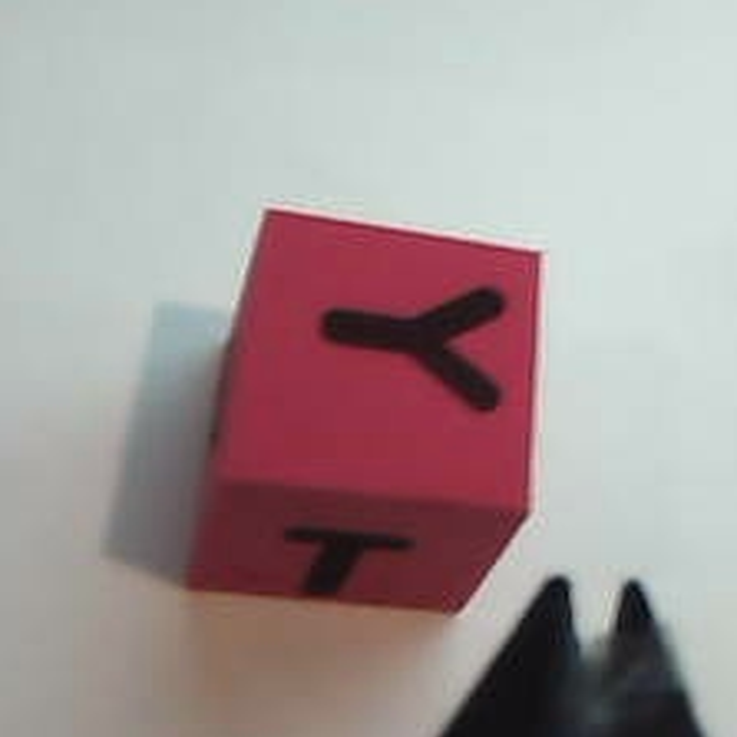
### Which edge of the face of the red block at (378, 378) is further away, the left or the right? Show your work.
Normal (right, down, forward): [0.19, -0.44, -0.88]
Result: Right.

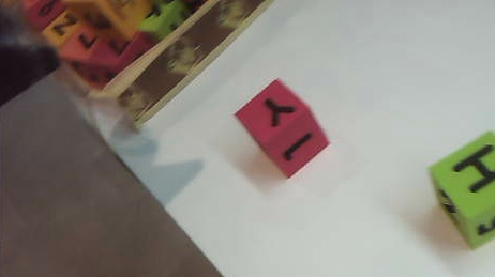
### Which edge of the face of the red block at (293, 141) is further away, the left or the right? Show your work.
Normal (right, down, forward): [0.45, 0.49, -0.75]
Result: Right.

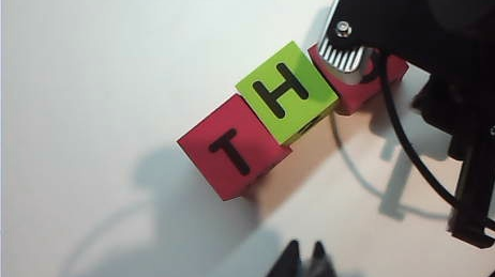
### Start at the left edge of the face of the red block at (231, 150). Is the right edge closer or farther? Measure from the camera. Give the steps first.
Normal (right, down, forward): [-0.22, -0.03, -0.97]
Result: Closer.

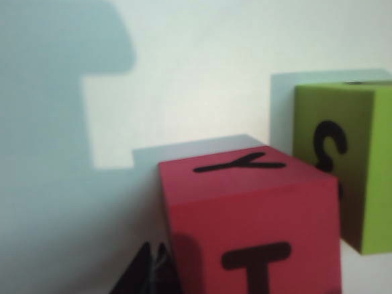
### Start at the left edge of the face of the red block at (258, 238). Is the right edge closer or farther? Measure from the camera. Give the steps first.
Normal (right, down, forward): [0.14, 0.17, -0.97]
Result: Farther.

